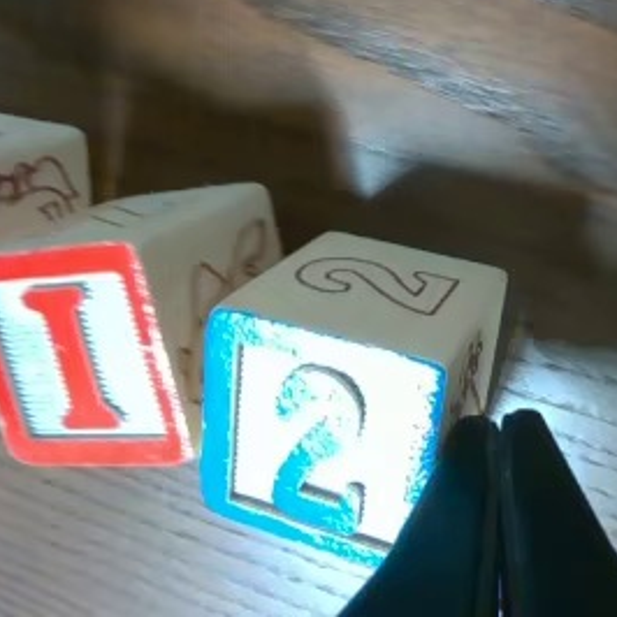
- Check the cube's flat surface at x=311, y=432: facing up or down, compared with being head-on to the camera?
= down
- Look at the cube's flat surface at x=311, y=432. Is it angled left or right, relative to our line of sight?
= left
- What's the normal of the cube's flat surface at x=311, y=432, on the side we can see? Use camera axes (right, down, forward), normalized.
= [-0.44, 0.33, -0.84]
